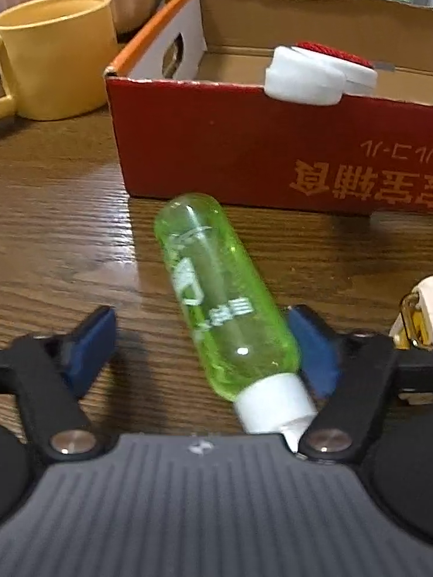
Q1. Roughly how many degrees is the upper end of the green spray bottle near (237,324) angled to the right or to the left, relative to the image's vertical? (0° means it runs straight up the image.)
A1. Left by 24 degrees

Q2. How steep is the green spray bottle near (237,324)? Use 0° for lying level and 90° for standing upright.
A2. 6 degrees

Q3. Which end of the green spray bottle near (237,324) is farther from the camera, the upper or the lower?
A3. Upper

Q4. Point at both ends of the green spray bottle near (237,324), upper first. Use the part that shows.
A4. (180,196) and (295,450)

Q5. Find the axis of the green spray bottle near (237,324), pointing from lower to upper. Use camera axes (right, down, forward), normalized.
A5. [-0.35, -0.79, 0.50]

